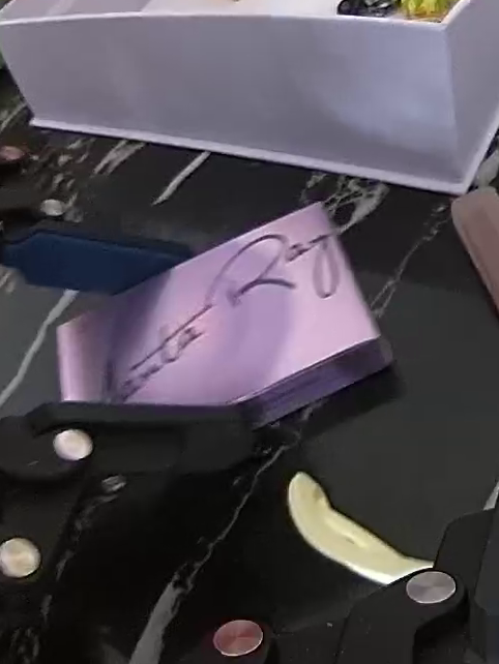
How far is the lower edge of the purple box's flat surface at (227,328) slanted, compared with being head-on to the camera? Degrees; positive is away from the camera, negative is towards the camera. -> -34
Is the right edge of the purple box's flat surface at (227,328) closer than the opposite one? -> Yes.
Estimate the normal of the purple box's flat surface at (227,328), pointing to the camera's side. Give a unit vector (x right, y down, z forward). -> (-0.37, -0.50, -0.78)
